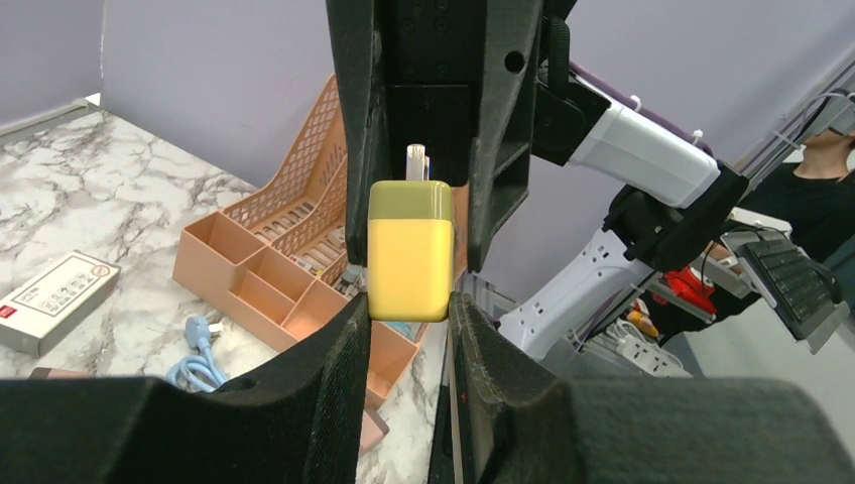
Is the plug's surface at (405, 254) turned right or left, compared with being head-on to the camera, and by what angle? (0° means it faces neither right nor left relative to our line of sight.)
6° left
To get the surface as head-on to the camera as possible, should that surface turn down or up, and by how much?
turn it 8° down
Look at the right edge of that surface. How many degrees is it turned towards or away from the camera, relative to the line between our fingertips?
4° towards
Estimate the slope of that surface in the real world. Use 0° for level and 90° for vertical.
53°
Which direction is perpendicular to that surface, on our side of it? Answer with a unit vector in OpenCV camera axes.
(-0.06, -0.17, -0.98)
